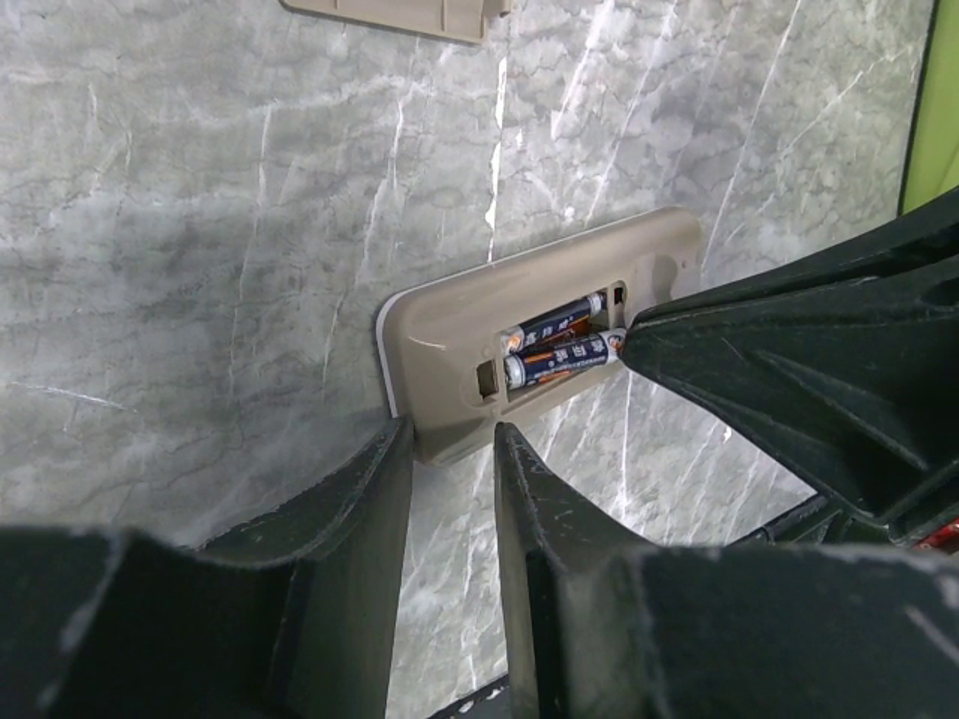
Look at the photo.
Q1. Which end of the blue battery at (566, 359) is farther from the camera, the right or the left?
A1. the right end

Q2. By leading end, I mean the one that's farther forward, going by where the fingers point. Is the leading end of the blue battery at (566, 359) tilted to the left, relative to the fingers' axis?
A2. nope

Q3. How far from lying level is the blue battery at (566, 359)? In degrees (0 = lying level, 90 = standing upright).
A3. 8 degrees

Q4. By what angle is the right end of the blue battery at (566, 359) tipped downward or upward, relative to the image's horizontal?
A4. upward by 16 degrees

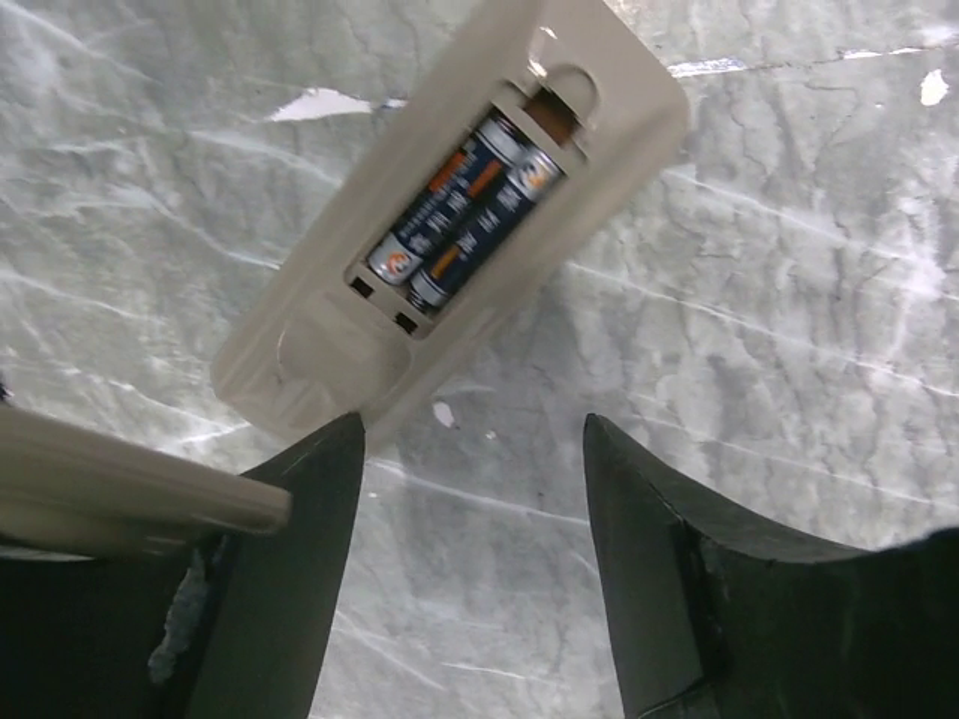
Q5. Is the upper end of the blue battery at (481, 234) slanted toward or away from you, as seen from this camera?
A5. toward me

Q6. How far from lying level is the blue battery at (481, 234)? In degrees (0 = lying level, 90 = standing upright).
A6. 2 degrees

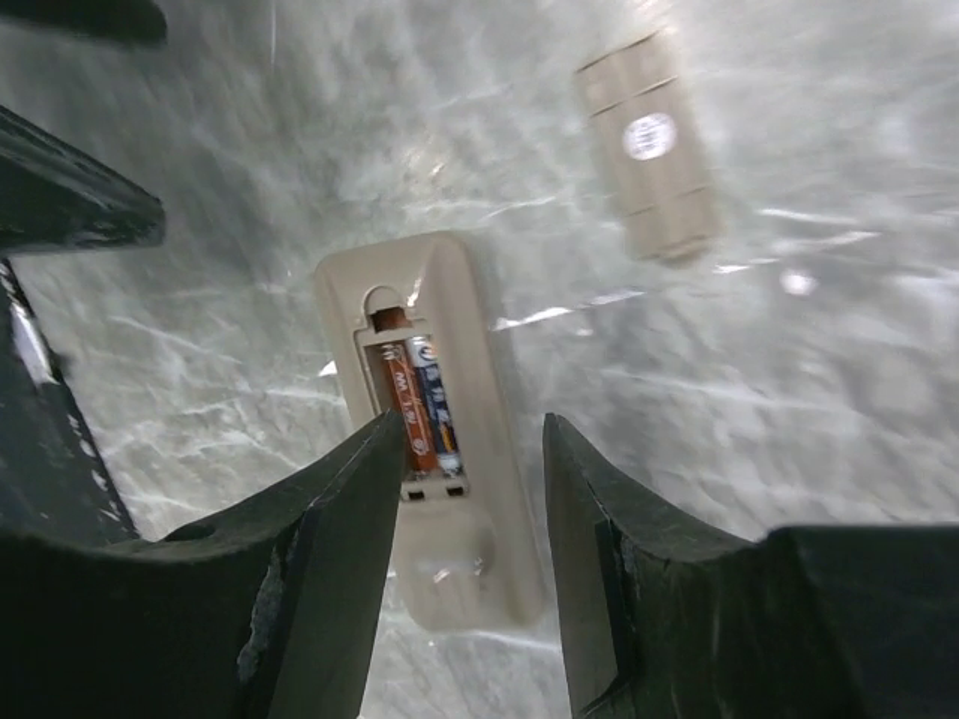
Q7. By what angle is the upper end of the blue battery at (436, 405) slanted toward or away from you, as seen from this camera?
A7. toward me by 17 degrees

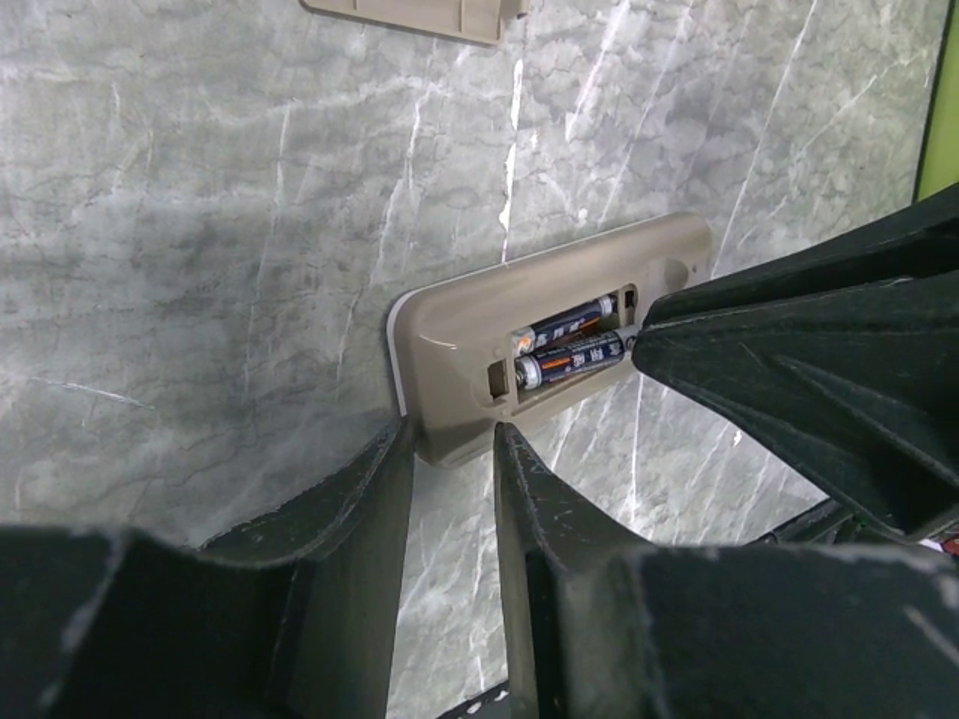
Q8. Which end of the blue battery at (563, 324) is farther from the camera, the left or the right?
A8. the right end

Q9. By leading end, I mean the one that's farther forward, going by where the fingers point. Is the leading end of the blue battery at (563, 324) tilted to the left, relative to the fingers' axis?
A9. nope

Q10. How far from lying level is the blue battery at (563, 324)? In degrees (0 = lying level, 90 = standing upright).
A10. 0 degrees

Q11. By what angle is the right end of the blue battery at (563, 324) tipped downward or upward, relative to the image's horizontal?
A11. upward by 24 degrees

